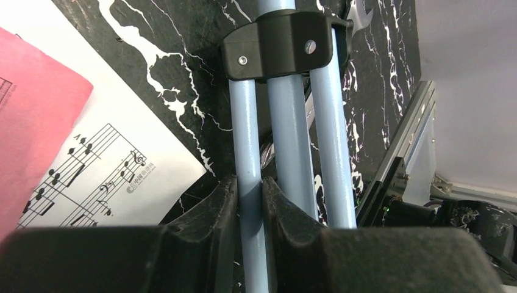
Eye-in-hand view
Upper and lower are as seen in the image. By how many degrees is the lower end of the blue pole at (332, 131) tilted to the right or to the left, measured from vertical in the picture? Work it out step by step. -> Ends: lower (341, 228); upper (322, 31)
Result: right by 6 deg
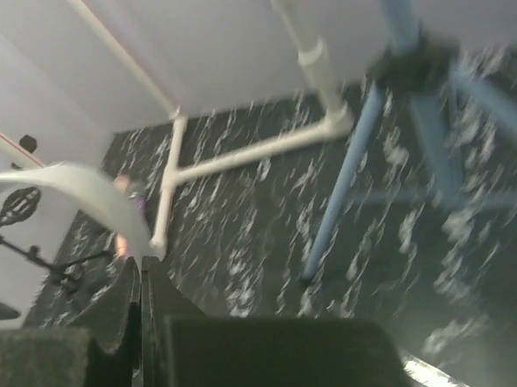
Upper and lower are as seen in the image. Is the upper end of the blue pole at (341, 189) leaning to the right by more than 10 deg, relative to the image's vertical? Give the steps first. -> Ends: upper (380, 86); lower (306, 281)
Result: yes
